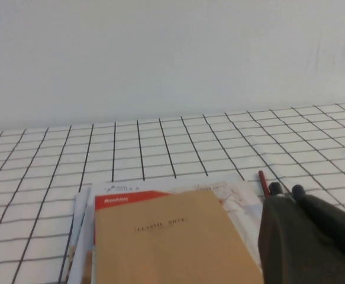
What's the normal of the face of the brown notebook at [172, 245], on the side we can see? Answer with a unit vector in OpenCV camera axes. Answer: x=-0.08, y=-0.91, z=-0.41
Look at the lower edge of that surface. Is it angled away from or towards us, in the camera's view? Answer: Towards us
